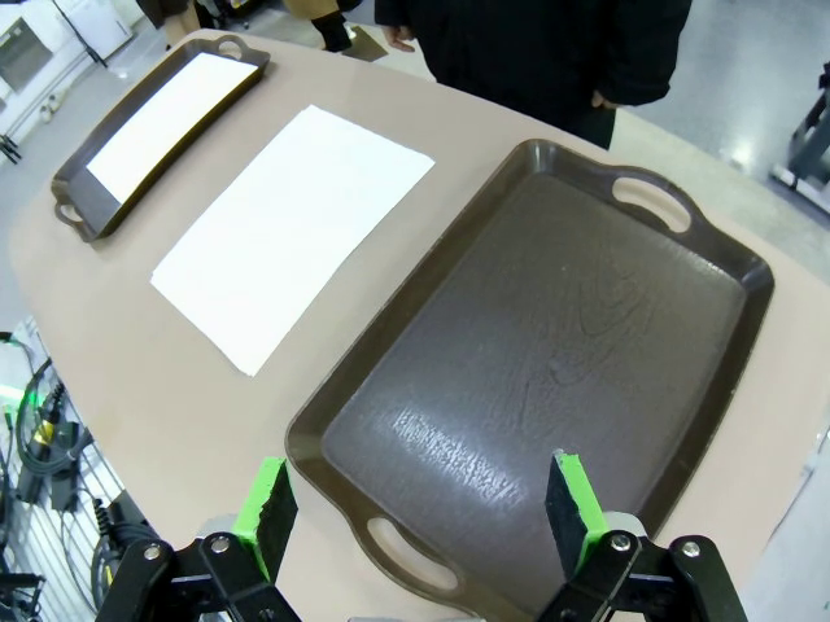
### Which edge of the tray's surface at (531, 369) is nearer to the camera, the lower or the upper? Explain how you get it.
Normal (right, down, forward): (-0.19, -0.41, -0.89)
Result: the lower edge

